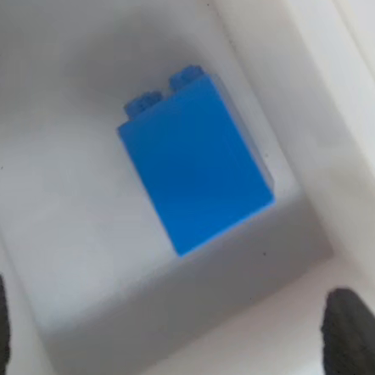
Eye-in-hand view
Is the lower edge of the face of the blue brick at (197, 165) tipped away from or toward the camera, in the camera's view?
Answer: Away.
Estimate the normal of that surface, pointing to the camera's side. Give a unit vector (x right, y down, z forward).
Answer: (0.00, 0.18, -0.98)
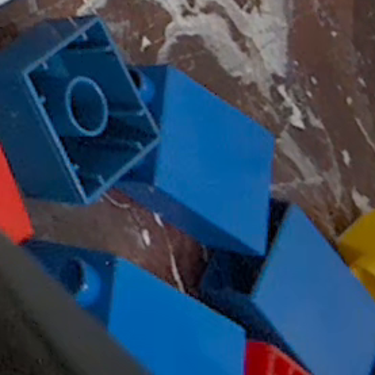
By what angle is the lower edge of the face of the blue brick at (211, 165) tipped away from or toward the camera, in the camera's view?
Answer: 2° toward.
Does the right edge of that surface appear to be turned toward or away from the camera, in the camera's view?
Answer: Away.
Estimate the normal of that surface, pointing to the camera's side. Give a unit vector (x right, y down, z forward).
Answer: (0.77, -0.01, -0.64)
